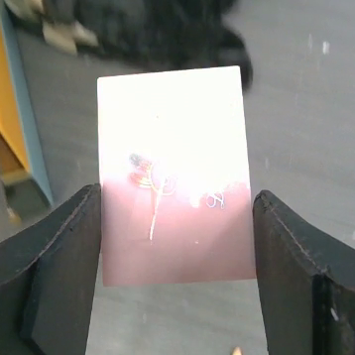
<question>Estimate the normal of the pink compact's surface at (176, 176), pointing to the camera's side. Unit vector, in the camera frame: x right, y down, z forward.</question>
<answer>[-0.08, -0.09, -0.99]</answer>
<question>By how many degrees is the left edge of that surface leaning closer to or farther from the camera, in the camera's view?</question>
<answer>5 degrees farther</answer>
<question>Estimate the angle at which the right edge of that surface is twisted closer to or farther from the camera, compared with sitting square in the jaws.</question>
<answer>4 degrees closer</answer>
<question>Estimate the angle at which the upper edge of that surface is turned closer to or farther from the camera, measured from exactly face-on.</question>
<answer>5 degrees farther</answer>
